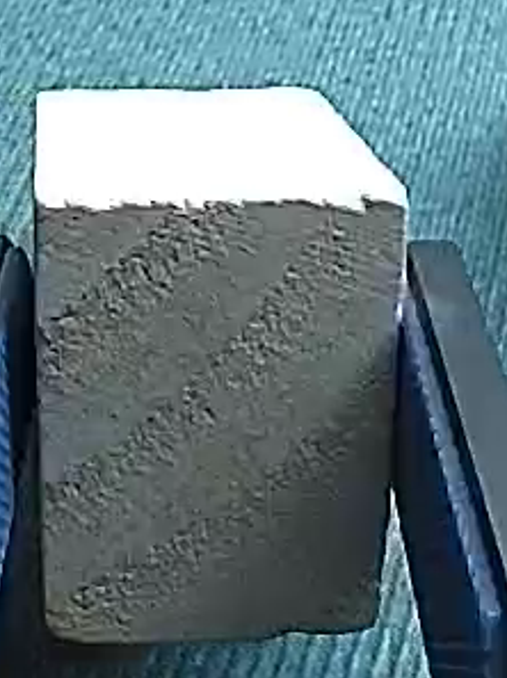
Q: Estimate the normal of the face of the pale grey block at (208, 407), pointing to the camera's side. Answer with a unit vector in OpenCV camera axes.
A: x=0.10, y=0.36, z=-0.93
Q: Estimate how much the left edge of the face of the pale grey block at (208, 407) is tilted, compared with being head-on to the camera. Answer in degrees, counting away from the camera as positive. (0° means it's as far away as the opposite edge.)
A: -4
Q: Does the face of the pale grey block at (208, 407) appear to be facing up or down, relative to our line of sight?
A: Down
